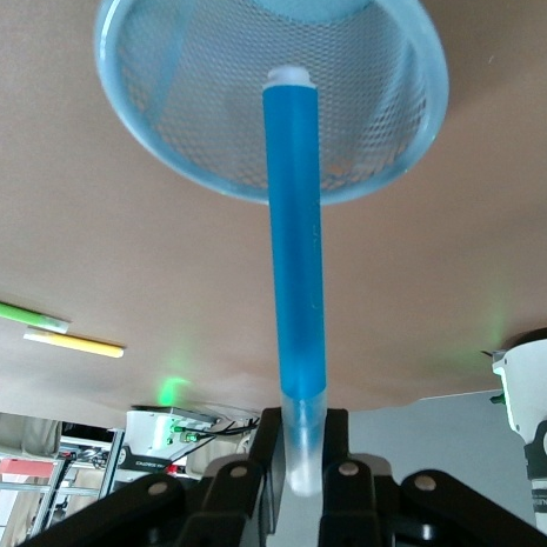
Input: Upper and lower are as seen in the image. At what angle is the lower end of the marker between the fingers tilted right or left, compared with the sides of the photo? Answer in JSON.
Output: {"direction": "right", "degrees": 3}
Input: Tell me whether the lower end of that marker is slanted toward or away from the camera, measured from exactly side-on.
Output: away
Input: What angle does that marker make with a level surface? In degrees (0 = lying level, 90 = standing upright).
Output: 48 deg
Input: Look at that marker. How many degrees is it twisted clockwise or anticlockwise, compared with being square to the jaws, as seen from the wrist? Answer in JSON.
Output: {"direction": "anticlockwise", "degrees": 1}
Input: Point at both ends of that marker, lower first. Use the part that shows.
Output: (308, 495) and (286, 66)
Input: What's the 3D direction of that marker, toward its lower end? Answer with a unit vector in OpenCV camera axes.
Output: [0.06, 0.97, 0.25]
